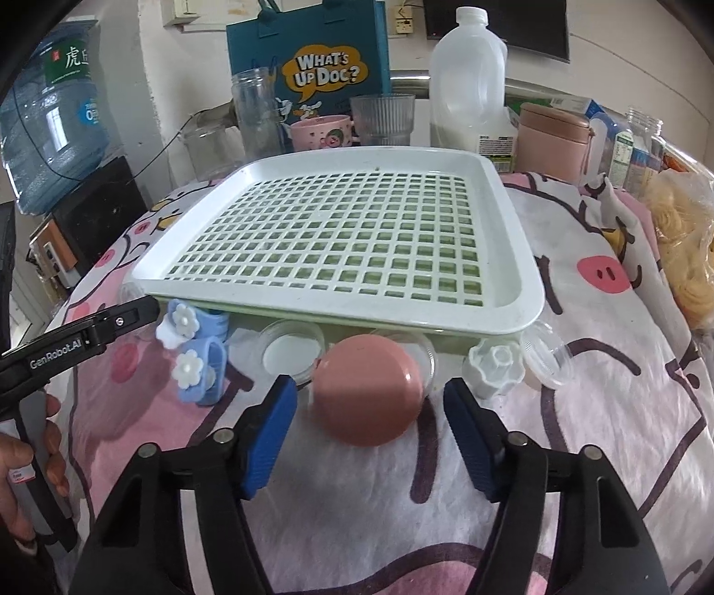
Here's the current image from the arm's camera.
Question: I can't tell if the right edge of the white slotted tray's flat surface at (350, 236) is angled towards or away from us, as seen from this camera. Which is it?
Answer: towards us

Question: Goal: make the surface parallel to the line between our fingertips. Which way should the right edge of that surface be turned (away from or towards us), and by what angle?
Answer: turn it 6° away from us

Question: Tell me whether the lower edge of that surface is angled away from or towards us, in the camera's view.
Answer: towards us

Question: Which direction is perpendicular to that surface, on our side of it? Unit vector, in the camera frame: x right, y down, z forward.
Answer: x=-0.12, y=-0.69, z=-0.71

